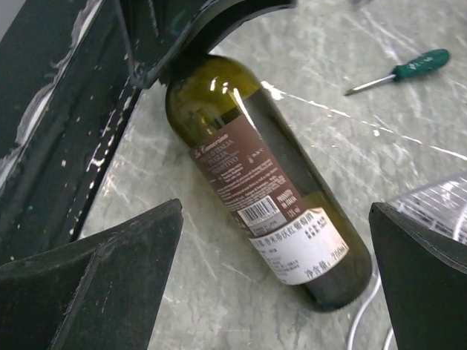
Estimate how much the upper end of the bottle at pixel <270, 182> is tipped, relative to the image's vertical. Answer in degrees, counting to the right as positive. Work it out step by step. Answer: Ends: upper <192, 61>; lower <349, 303>
Result: -33
